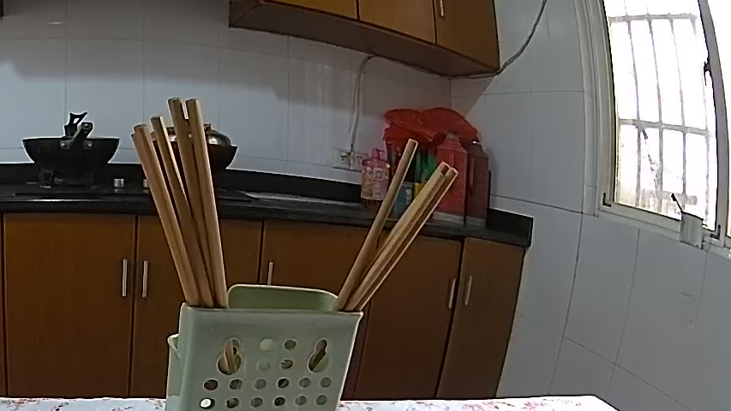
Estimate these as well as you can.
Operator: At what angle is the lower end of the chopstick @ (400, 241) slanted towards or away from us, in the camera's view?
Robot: 7 degrees away from us
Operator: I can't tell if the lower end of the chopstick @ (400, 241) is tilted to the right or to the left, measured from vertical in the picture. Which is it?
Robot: to the left
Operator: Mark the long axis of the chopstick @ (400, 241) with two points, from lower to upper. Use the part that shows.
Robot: (346, 315) and (449, 165)
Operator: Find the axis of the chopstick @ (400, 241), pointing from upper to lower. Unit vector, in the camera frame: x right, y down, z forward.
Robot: (-0.56, 0.82, 0.11)
